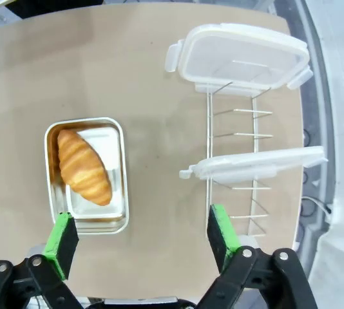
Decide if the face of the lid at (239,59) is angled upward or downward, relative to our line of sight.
downward

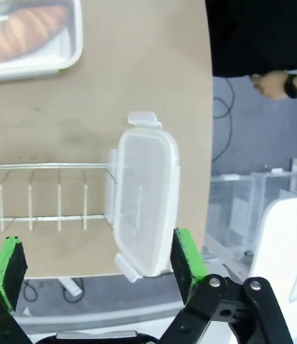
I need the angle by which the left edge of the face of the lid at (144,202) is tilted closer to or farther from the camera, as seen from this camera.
farther from the camera by 63°

